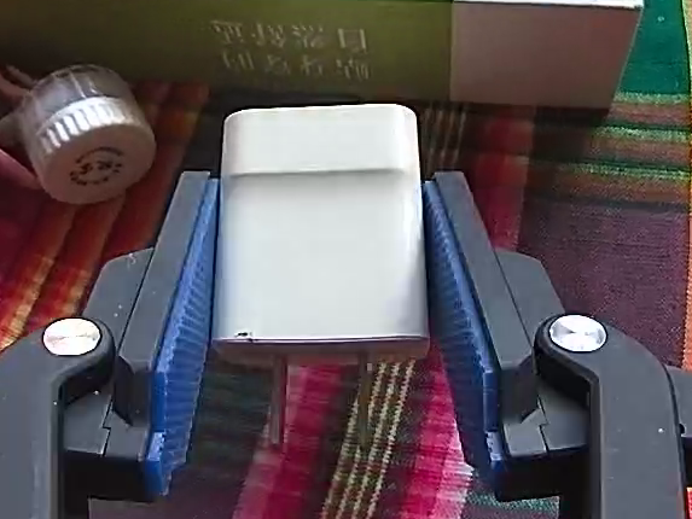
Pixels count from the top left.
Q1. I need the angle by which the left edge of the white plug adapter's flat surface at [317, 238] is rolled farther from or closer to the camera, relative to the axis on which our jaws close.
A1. 4° farther.

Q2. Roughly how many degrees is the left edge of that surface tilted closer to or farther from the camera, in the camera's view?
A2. 4° farther.

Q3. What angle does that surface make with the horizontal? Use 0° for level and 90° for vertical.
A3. 9°.

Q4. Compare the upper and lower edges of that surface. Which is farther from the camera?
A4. Upper.

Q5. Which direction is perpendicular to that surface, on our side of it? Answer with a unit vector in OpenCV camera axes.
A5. (-0.03, -0.24, -0.97)

